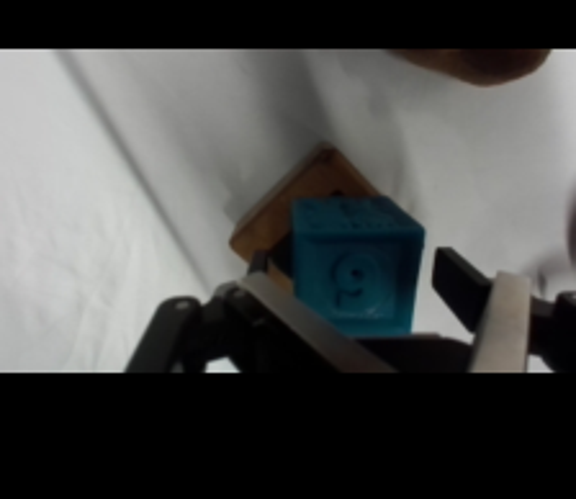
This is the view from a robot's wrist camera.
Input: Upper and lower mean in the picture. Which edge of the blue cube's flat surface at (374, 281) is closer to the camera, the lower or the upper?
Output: The upper edge
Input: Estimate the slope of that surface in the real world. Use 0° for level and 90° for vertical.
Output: 2 degrees
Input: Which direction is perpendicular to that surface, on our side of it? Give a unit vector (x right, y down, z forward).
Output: x=-0.05, y=0.41, z=-0.91
